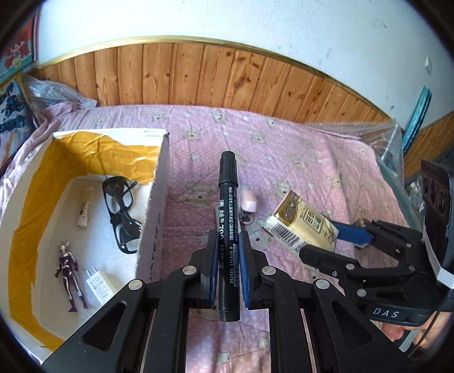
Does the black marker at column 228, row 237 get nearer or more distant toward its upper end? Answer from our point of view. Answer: More distant.
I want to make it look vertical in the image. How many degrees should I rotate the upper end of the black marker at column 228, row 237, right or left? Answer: Turn it 1 deg right.
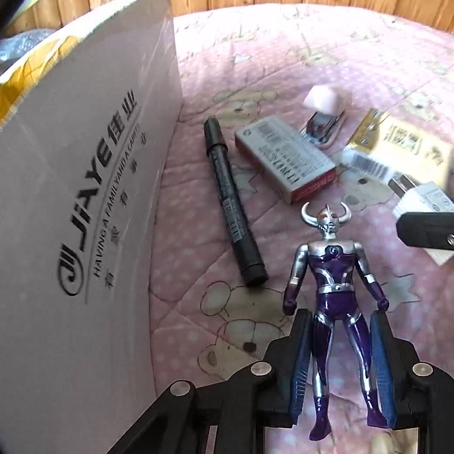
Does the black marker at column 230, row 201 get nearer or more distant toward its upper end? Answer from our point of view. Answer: More distant.
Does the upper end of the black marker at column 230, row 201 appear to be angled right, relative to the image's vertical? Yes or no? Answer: No.
